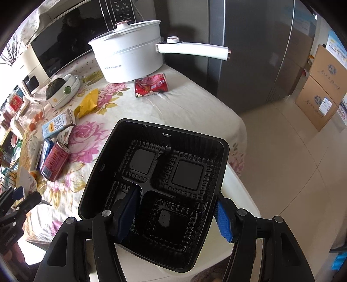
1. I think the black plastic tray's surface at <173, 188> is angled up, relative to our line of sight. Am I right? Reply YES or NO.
YES
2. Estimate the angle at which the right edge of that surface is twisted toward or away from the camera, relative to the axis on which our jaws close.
5 deg toward the camera.
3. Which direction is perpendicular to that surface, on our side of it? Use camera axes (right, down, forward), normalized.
(-0.10, -0.49, -0.87)
